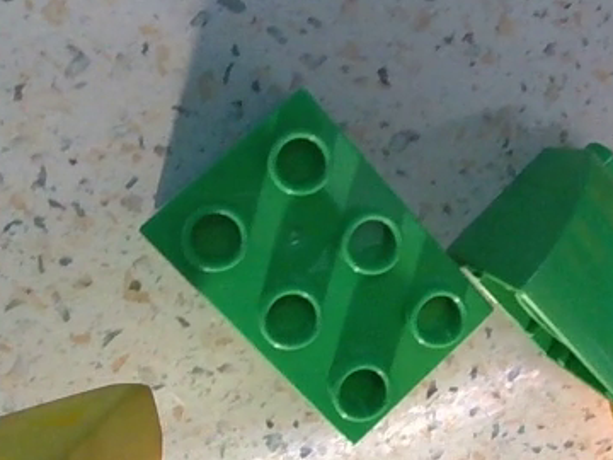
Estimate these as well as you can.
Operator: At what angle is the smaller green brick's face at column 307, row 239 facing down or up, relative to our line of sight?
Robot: Down by 10°
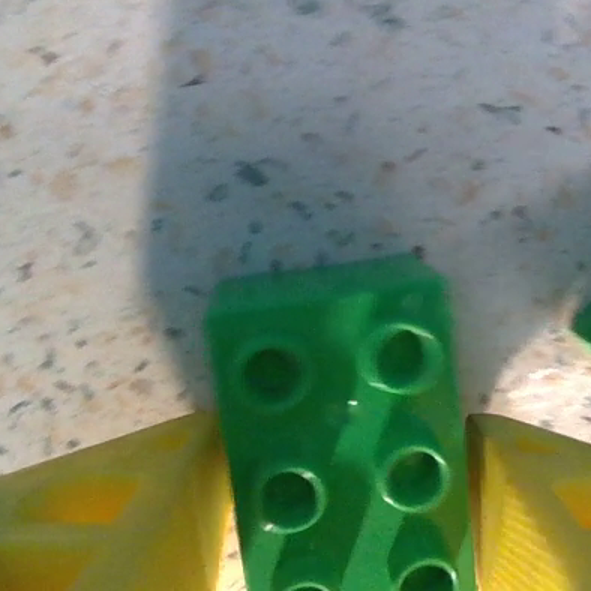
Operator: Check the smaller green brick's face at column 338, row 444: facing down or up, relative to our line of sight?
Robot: Down
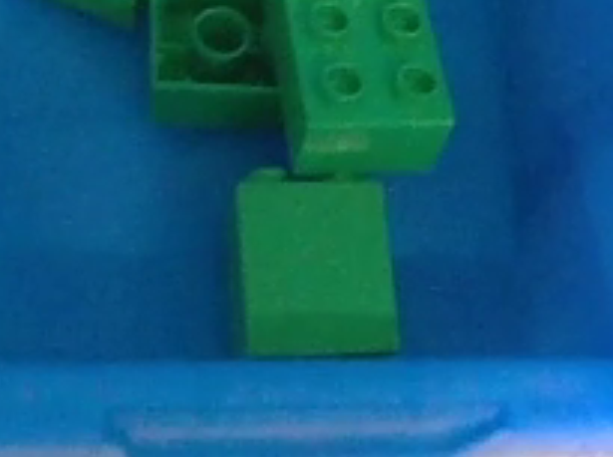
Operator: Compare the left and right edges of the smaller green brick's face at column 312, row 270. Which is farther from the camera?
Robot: The right edge
